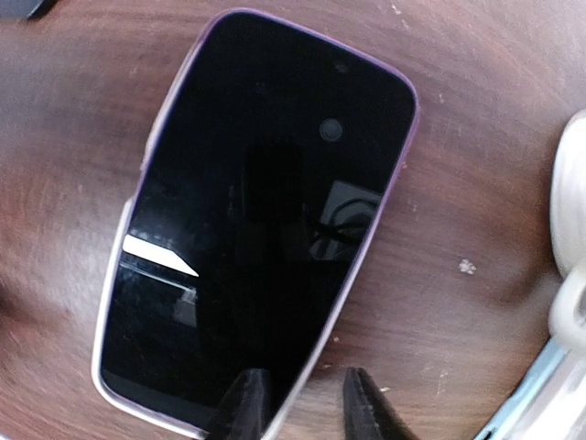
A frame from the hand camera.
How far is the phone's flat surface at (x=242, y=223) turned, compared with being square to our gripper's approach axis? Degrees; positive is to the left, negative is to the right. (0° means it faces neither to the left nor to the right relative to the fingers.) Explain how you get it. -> Normal (right, down, forward): [0.09, 0.13, -0.99]
Fingers: [0.02, -0.41, 0.91]
Result: -7
